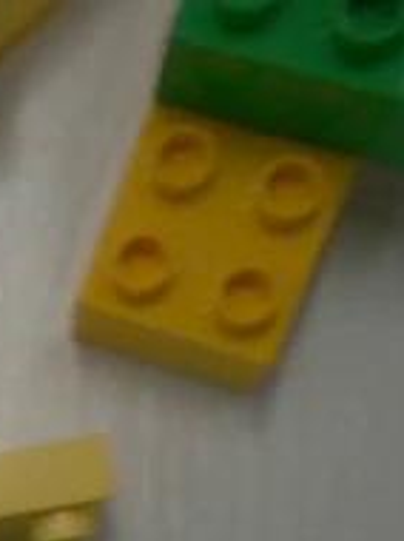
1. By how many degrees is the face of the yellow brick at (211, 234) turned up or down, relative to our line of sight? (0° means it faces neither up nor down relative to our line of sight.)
up by 16°
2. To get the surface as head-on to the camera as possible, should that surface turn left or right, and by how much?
turn it left by 7°
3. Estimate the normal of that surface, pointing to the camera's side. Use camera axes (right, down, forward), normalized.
(0.11, -0.26, -0.96)
